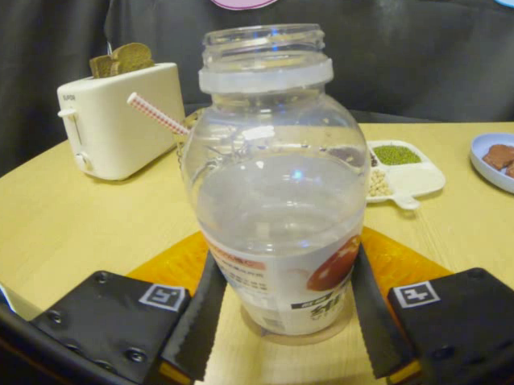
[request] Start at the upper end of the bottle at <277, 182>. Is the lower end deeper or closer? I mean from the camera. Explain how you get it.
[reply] Ends: lower <298, 335>; upper <263, 25>
Axis, upper to lower (right, down, forward): x=0.10, y=0.94, z=0.34
Result: Deeper
